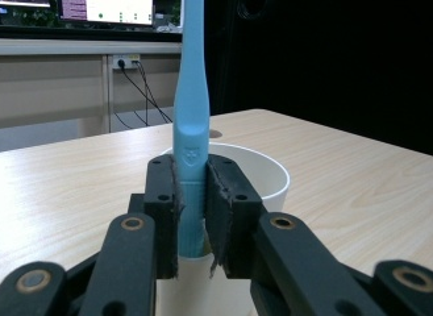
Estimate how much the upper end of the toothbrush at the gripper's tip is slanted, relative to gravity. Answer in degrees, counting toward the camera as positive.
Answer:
-13
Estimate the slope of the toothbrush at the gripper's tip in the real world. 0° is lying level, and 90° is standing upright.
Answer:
76 deg
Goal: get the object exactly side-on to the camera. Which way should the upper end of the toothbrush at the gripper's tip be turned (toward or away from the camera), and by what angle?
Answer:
Turn it away from the camera by 6 deg
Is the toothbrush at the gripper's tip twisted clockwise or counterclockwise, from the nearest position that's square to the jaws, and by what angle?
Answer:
Counterclockwise by 1 deg
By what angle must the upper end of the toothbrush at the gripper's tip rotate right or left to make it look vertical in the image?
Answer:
0 deg
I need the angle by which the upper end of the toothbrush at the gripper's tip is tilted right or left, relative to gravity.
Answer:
Left by 6 deg
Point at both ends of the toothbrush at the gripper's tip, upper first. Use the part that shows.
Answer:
(191,0) and (192,257)
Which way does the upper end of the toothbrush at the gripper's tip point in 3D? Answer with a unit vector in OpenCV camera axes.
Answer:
[0.01, -0.98, -0.17]
